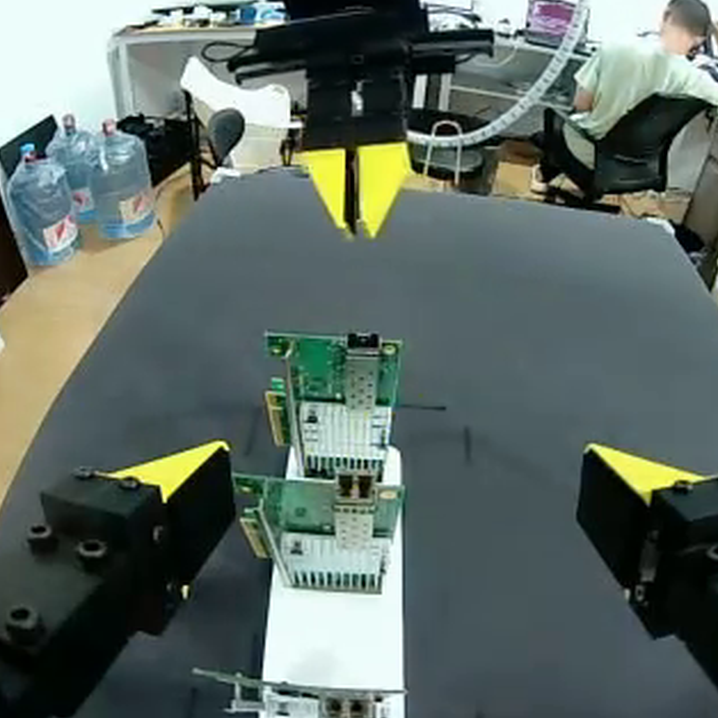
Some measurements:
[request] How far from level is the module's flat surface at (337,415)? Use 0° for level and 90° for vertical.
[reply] 87°.
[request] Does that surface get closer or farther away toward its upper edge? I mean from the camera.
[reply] Closer.
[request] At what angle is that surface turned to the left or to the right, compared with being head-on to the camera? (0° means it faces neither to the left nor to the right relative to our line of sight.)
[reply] To the left by 6°.
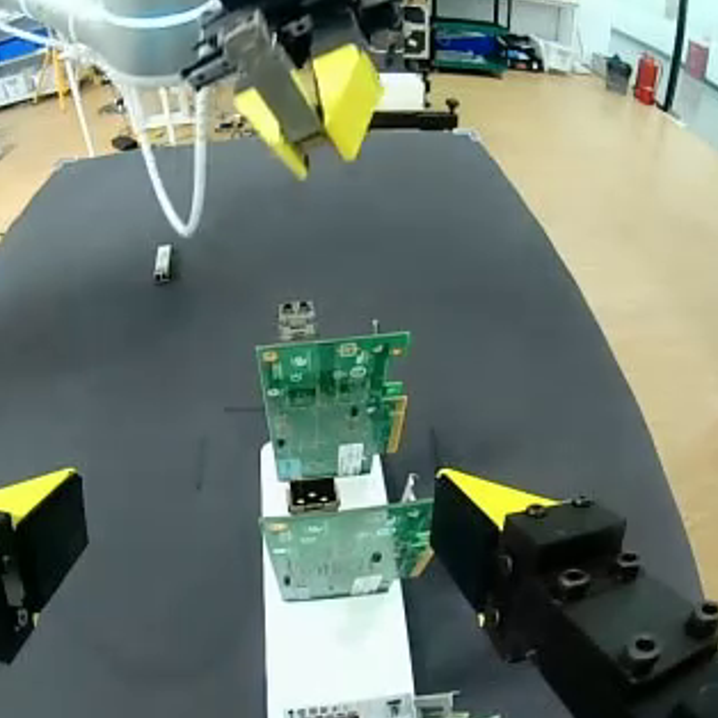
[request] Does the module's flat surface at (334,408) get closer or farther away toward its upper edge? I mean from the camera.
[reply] Closer.
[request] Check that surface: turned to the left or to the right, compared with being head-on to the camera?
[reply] To the right.
